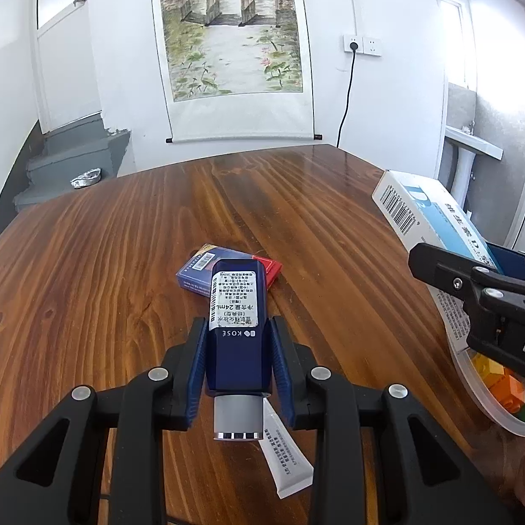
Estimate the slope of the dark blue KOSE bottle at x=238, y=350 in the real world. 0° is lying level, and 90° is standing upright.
18°.
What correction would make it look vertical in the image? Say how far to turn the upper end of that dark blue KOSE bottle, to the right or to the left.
Turn it left by 1°.
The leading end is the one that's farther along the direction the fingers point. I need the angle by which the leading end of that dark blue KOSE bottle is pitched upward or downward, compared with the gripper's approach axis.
Up by 40°.
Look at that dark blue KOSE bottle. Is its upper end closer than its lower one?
No.
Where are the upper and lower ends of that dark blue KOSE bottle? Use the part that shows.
x=239, y=259 and x=236, y=440
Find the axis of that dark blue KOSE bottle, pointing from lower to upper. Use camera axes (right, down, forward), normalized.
(-0.04, -0.84, 0.55)
